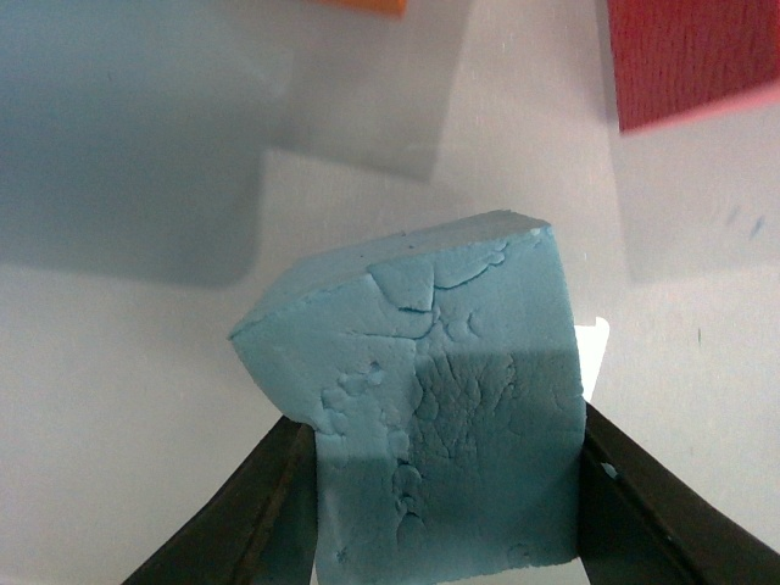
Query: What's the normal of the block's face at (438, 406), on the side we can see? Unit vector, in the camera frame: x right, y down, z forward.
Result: x=-0.02, y=0.15, z=-0.99
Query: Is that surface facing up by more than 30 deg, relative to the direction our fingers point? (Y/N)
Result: N
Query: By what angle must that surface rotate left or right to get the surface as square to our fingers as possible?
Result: Turn it 2 deg right
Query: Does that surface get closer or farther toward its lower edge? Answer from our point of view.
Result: Farther
